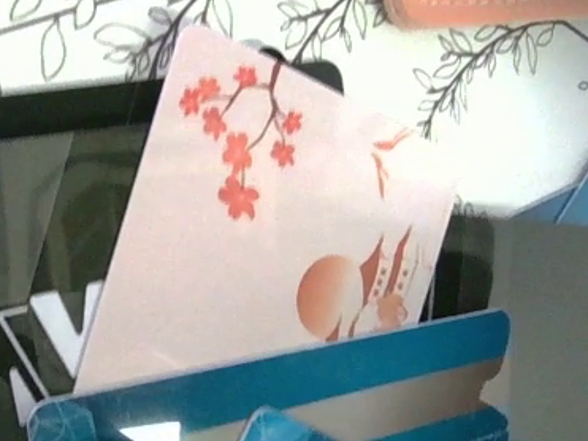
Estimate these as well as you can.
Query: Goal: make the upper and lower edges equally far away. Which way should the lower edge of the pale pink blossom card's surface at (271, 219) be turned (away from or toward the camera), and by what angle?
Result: turn it away from the camera by 1°
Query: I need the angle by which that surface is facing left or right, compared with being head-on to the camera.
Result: right by 33°
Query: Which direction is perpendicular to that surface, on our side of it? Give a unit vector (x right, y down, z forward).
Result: x=0.56, y=-0.02, z=-0.83
